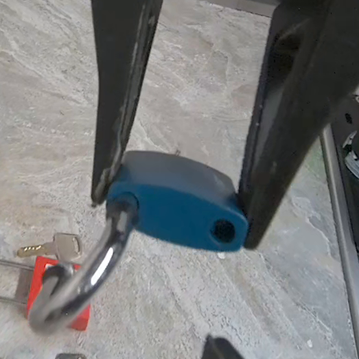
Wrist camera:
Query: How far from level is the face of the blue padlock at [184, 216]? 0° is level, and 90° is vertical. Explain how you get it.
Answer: Normal (right, down, forward): (0.01, 0.39, -0.92)
Up: (0.25, -0.61, -0.75)
Result: 63 deg.
